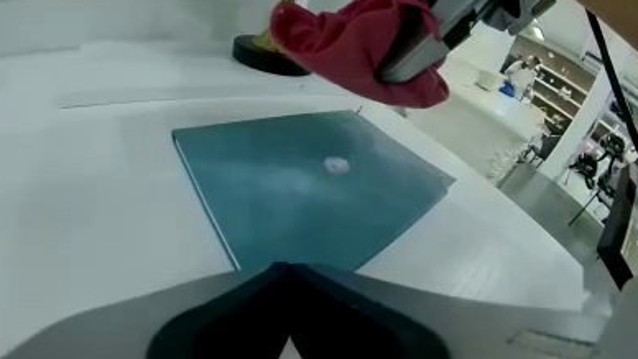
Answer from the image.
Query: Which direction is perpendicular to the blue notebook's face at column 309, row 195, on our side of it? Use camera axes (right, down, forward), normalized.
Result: [0.31, -0.74, -0.59]
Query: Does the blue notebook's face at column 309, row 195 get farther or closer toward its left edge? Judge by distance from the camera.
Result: Closer
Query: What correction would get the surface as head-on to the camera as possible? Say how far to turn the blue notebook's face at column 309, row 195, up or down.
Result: Turn it 47° down
